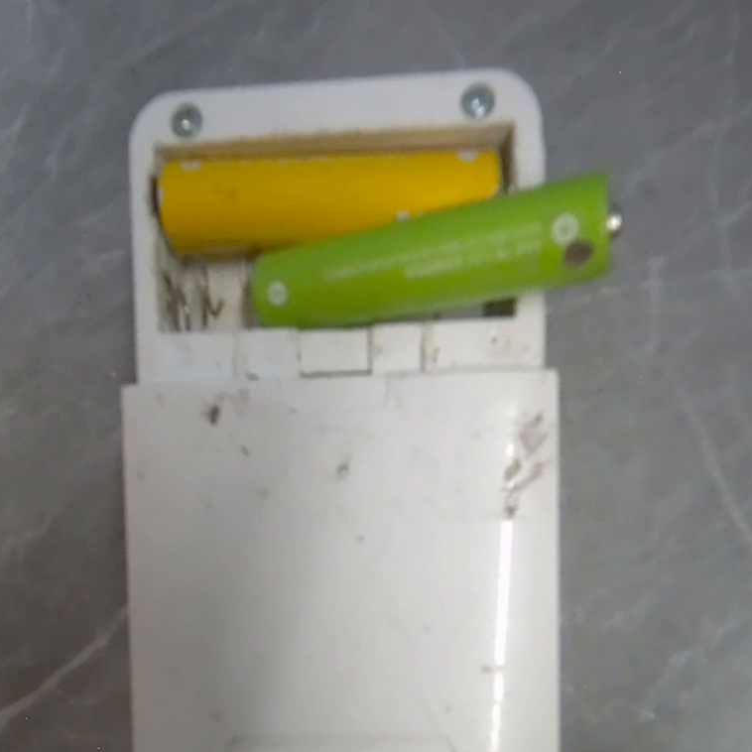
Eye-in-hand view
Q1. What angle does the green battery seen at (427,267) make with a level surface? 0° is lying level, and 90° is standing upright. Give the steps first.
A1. Ends: left (253,305); right (618,224)
Axis, right to left (right, down, forward): (-0.97, 0.16, 0.18)
Up: (-0.24, -0.22, -0.94)
Result: 2°

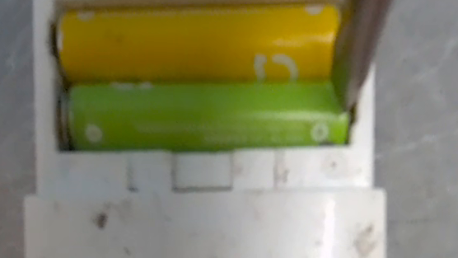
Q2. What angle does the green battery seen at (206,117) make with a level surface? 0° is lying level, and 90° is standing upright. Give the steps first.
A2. Ends: right (349,117); left (63,116)
Axis, left to right (right, down, forward): (1.00, 0.01, -0.04)
Up: (-0.38, -0.32, -0.87)
Result: 20°

